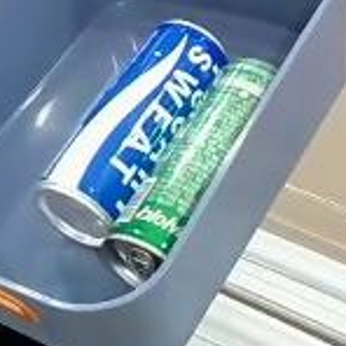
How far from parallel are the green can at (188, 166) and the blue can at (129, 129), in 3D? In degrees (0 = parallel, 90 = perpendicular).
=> 4 deg.
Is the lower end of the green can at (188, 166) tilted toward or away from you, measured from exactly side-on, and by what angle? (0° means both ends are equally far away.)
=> Toward me by 34 deg.
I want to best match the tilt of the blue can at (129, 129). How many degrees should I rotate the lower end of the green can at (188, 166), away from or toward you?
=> Turn it away from me by 4 deg.
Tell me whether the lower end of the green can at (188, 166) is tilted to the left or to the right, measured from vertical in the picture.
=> To the left.
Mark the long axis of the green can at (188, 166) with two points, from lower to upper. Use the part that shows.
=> (117, 274) and (260, 58)
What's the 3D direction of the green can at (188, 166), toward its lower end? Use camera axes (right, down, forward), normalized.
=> [-0.47, 0.71, -0.53]
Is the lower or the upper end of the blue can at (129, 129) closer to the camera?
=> The lower end.
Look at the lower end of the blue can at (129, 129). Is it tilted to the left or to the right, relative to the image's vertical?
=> To the left.
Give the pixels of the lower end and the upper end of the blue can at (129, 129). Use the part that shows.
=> (59, 230) and (201, 28)
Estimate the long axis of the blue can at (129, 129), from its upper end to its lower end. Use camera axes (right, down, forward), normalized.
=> [-0.48, 0.74, -0.48]
